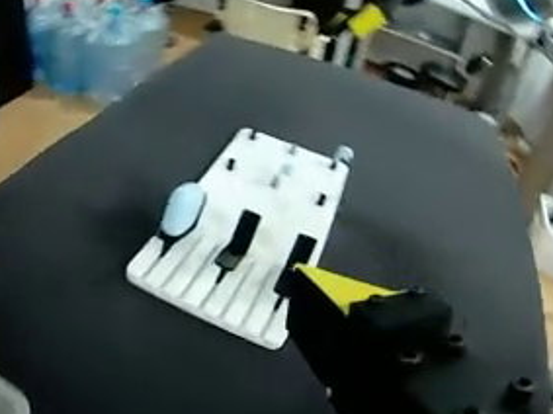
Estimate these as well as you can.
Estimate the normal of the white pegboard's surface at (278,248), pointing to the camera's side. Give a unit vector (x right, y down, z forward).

x=0.24, y=-0.72, z=-0.65

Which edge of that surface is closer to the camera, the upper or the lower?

Lower.

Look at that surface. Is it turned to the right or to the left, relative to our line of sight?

Right.

